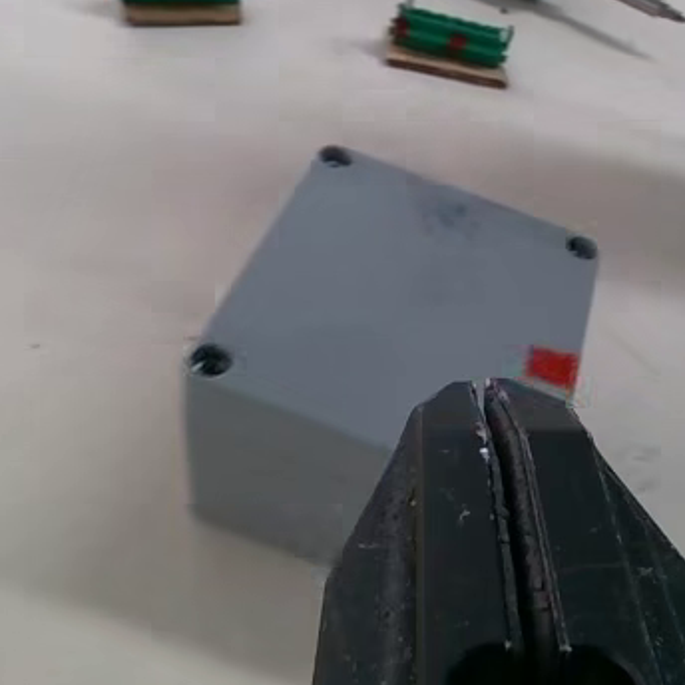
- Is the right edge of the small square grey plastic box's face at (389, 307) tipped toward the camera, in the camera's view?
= no
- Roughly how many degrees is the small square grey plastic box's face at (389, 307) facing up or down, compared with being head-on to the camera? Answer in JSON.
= {"direction": "up", "degrees": 42}
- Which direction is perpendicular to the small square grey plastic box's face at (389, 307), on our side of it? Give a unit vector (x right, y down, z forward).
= x=0.17, y=-0.63, z=-0.76
